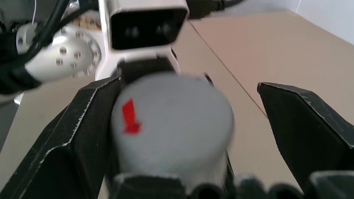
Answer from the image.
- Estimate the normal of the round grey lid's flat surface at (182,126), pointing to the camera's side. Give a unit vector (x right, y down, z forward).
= [0.00, -0.69, -0.73]
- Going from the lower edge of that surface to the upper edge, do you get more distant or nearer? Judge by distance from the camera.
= More distant.
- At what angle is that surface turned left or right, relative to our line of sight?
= Right by 2 deg.
